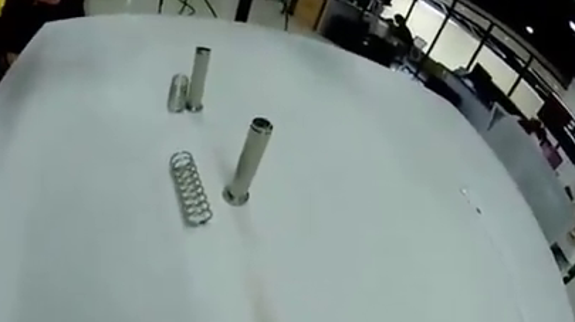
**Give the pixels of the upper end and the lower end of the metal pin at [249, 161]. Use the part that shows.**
[265, 118] and [232, 205]

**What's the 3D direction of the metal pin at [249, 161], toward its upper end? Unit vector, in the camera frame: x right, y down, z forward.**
[0.38, -0.75, -0.55]

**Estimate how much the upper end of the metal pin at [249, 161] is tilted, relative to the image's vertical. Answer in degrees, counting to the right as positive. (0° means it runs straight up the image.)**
21

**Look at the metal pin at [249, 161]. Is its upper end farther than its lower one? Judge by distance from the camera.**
Nope

